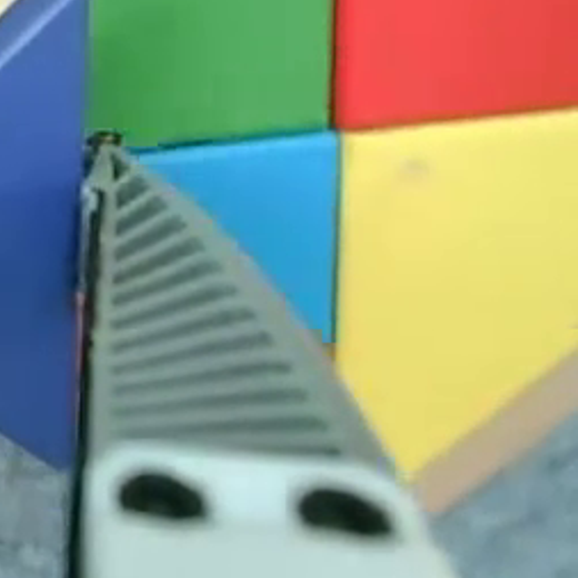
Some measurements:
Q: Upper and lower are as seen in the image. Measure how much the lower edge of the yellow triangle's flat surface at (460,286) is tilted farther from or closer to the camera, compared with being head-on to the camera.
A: farther by 37 deg
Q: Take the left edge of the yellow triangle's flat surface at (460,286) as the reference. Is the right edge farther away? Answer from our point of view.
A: yes
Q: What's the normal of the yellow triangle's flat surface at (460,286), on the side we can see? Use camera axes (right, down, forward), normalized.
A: x=0.29, y=0.56, z=-0.77
